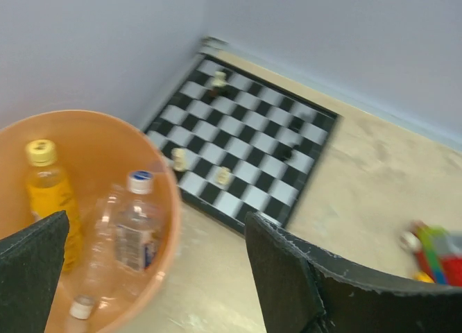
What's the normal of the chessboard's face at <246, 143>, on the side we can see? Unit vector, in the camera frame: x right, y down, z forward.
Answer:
x=0.16, y=-0.42, z=-0.89
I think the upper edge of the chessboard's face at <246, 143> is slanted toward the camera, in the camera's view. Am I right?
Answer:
no
